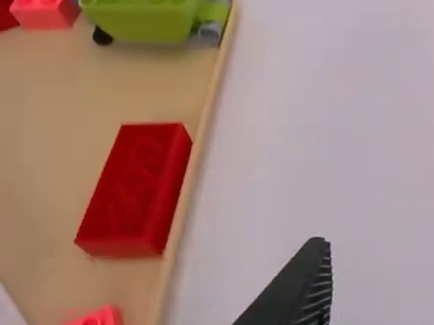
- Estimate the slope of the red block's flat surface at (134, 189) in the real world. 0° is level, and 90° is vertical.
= 3°
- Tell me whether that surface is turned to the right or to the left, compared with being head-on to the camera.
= to the left
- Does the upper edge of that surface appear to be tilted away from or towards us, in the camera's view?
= away from us
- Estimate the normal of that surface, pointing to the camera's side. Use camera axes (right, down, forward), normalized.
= x=-0.23, y=-0.51, z=-0.83
